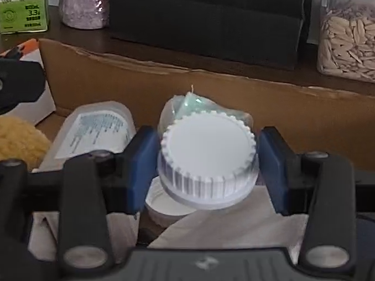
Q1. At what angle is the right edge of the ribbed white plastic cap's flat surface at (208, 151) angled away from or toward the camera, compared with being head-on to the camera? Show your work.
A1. Normal (right, down, forward): x=0.00, y=-0.68, z=-0.74
Result: 2 deg away from the camera.

